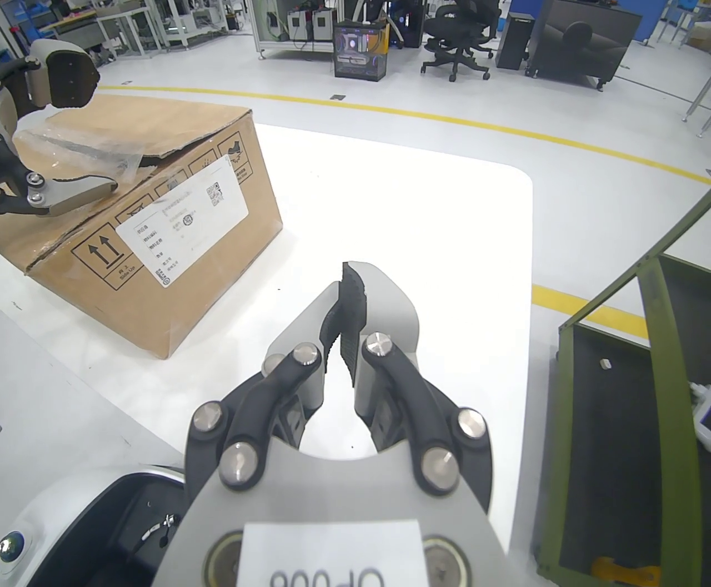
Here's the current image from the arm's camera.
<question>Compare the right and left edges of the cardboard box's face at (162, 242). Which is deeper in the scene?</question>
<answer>right</answer>
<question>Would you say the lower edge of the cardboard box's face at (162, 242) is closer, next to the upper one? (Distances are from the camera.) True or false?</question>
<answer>false</answer>
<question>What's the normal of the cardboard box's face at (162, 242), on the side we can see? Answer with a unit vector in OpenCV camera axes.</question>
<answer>x=0.90, y=0.35, z=-0.27</answer>
